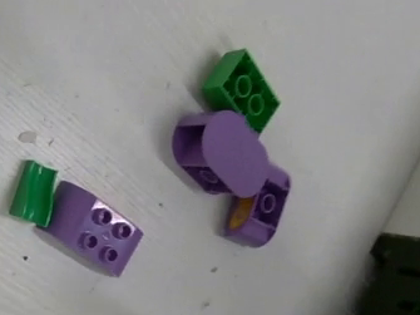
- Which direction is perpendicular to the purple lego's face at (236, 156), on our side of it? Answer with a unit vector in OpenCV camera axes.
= x=0.66, y=0.01, z=-0.75
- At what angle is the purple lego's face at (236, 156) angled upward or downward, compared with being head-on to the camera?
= 1 deg down
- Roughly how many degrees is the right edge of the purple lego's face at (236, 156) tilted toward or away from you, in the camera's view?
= 44 deg away
